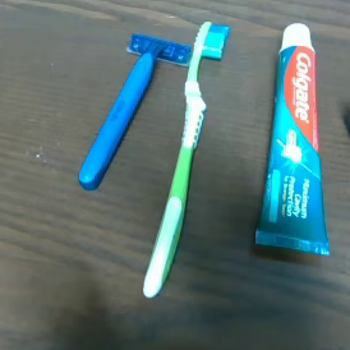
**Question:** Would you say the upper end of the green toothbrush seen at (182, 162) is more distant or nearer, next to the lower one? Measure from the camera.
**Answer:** more distant

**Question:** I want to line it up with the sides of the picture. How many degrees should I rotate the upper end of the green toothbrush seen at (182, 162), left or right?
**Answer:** turn it left by 10°

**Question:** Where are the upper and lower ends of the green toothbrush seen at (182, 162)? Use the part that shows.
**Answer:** (207, 21) and (159, 299)

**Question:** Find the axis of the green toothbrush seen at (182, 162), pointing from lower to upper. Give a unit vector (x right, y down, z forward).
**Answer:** [0.15, -0.83, 0.53]

